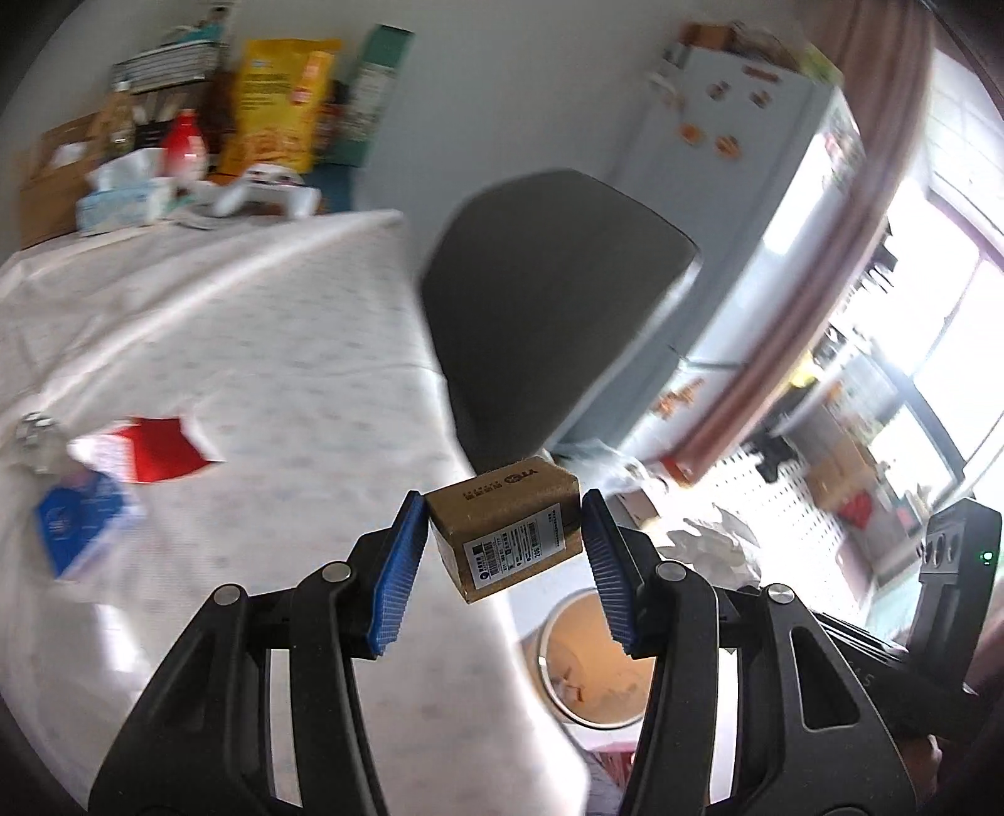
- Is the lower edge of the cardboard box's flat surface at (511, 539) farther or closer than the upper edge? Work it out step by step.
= Normal (right, down, forward): x=0.41, y=0.23, z=-0.88
Result: farther
